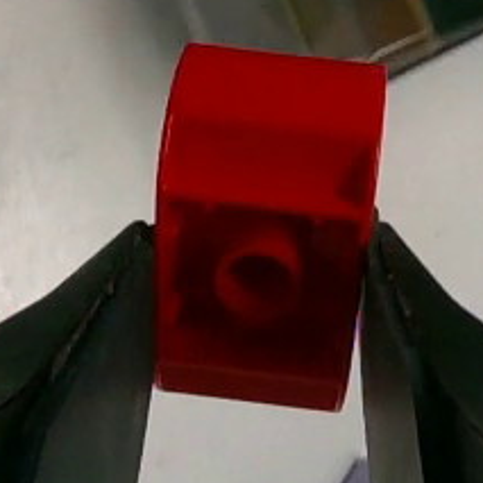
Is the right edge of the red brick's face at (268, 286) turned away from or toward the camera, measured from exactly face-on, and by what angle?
Toward the camera by 7°.
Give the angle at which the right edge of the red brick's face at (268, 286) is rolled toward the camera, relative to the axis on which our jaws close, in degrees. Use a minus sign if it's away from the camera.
4
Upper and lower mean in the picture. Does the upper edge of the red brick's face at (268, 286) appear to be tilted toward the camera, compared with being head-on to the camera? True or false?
True.
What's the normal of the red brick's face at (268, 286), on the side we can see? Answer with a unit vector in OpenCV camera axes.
(-0.14, 0.43, -0.89)
